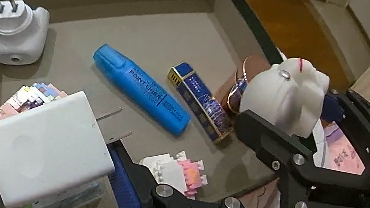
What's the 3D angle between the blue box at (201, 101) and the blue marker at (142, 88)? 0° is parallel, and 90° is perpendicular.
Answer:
16°
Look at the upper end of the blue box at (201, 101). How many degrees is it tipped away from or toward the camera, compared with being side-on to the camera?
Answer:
Away by 6°
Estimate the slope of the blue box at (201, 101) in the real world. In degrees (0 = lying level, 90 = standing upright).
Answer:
1°
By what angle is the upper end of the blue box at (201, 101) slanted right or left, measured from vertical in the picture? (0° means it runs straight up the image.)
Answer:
Left by 35°
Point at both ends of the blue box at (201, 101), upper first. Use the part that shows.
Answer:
(174, 65) and (225, 139)
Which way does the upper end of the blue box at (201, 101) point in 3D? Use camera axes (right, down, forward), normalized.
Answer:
(-0.59, -0.79, 0.13)
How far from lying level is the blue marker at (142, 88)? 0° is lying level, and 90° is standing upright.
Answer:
5°
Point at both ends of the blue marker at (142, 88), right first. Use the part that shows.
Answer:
(185, 129) and (97, 49)
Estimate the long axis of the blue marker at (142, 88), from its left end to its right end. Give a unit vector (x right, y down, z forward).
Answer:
(0.74, 0.67, 0.08)
